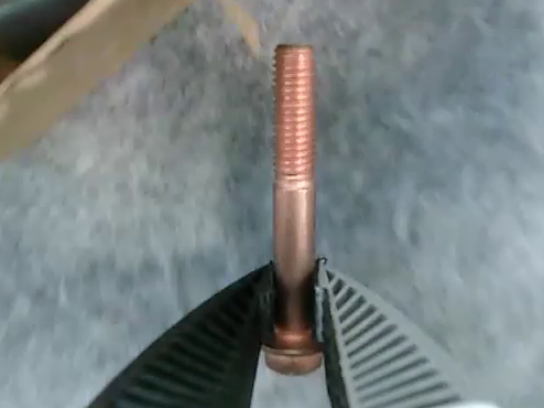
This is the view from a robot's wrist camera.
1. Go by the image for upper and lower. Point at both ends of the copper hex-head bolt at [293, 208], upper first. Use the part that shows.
[293, 45] and [293, 374]
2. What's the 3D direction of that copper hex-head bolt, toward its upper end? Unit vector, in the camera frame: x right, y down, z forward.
(0.00, -1.00, -0.08)
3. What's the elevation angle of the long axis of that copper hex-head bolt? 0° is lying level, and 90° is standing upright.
12°
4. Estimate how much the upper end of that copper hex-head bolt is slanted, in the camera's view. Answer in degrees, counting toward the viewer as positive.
6
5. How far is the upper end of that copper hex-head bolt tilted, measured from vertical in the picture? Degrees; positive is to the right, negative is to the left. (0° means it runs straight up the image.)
0
